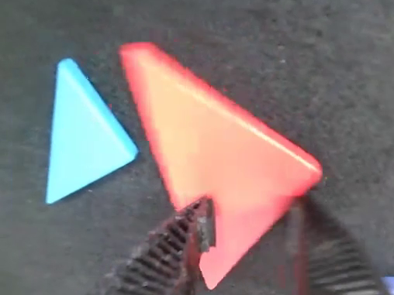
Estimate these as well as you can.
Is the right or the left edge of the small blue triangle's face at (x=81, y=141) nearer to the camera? right
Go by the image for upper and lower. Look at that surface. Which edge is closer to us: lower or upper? upper
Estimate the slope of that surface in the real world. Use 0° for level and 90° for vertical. 1°
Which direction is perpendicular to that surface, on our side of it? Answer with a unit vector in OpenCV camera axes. [-0.22, 0.44, -0.87]
